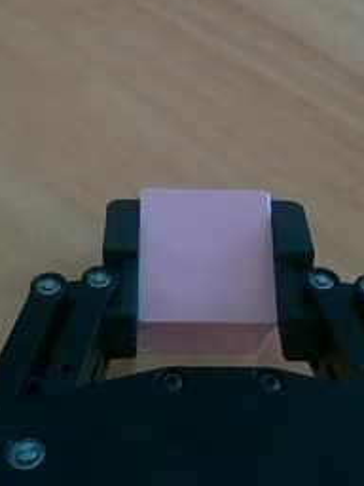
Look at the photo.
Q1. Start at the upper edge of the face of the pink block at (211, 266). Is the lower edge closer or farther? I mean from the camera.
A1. closer

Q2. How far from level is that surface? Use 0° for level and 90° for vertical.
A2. 10°

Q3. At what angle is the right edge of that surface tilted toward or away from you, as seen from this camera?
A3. away from me by 5°

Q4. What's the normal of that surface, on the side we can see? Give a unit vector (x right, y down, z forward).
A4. [0.04, -0.49, -0.87]

